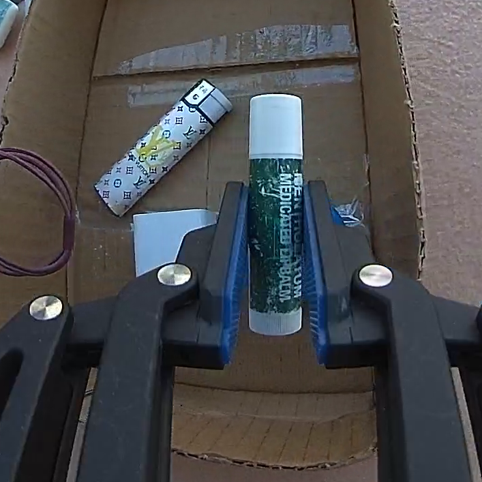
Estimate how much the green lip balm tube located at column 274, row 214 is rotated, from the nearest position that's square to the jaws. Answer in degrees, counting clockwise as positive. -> 0
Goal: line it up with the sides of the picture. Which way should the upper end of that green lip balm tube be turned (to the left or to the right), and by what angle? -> 0 degrees
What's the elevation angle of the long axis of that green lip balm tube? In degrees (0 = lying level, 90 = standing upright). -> 10 degrees
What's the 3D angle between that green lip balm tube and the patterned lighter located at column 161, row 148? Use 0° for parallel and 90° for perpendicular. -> 45 degrees
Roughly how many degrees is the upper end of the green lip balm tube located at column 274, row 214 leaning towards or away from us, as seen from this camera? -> 4 degrees towards
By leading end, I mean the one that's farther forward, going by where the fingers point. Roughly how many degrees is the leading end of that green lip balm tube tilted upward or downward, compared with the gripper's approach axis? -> 61 degrees up
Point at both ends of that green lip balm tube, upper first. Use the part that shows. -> column 274, row 93 and column 275, row 335
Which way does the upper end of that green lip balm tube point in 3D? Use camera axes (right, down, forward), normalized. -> x=0.00, y=-0.99, z=-0.13
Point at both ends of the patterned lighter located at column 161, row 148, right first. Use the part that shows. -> column 220, row 90 and column 104, row 205
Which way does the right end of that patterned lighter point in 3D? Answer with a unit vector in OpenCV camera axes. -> x=0.70, y=-0.70, z=-0.13
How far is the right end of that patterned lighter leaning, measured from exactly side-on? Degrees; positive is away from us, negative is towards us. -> -6
